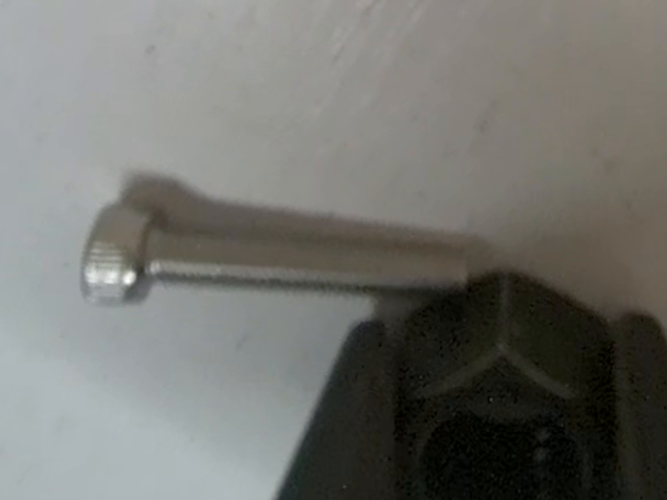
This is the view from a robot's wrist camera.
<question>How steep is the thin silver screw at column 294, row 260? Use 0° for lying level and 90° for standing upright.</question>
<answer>4 degrees</answer>
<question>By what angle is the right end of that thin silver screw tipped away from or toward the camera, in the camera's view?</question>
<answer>toward by 8 degrees</answer>
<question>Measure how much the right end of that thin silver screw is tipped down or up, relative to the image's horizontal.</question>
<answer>down by 2 degrees</answer>
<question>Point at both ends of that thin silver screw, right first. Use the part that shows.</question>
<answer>column 491, row 267 and column 83, row 253</answer>
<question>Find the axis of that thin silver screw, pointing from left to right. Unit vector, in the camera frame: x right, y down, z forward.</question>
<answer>x=0.99, y=0.06, z=-0.10</answer>
